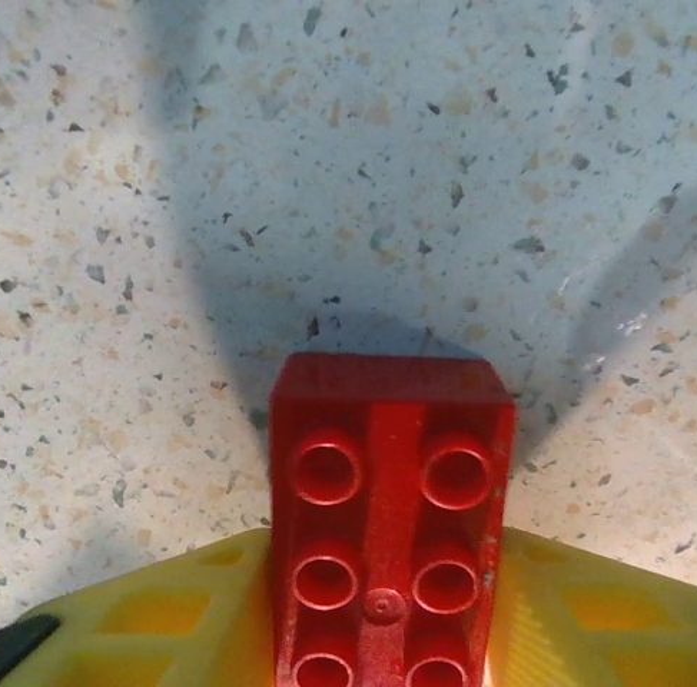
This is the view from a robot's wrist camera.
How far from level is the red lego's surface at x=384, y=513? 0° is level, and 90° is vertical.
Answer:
2°.
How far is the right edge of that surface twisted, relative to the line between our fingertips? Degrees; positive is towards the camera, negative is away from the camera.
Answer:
-1
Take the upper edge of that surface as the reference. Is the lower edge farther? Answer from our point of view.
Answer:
Yes.
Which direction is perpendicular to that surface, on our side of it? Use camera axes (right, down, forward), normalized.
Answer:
x=-0.04, y=0.24, z=-0.97
